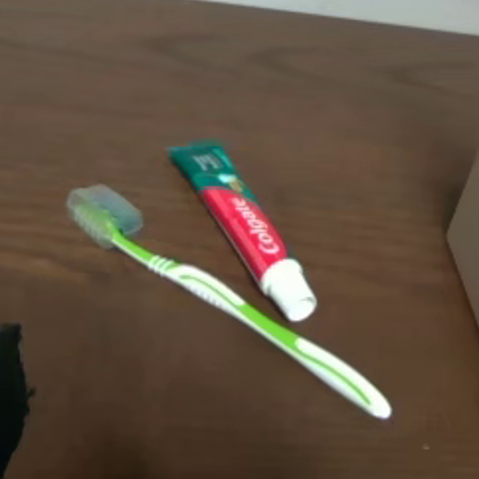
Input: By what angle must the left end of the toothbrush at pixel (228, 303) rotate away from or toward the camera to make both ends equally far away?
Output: Turn it 22 degrees toward the camera.
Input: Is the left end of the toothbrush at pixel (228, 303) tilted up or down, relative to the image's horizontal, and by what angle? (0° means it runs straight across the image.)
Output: 33 degrees up.
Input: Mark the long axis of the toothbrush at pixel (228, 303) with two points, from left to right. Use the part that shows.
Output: (67, 198) and (392, 410)
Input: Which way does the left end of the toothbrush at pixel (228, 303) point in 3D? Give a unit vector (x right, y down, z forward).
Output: [-0.79, -0.48, 0.38]
